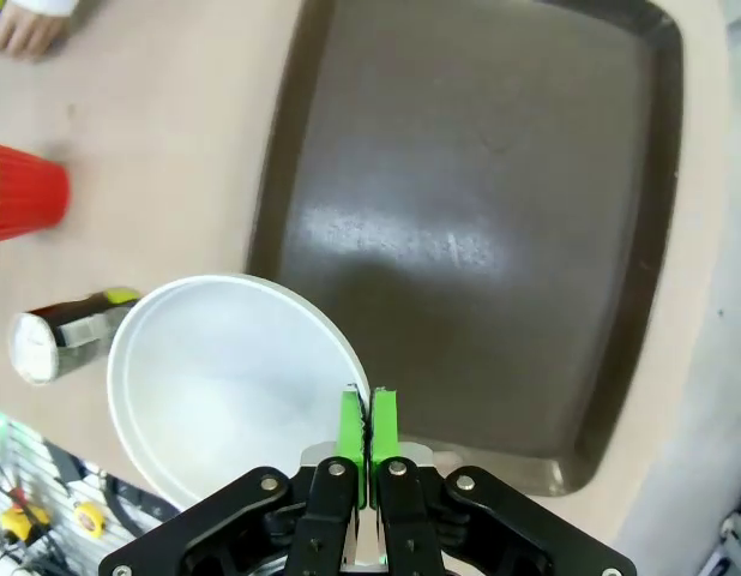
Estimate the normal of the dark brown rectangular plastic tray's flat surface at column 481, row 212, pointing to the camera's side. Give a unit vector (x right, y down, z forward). x=-0.11, y=0.12, z=-0.99
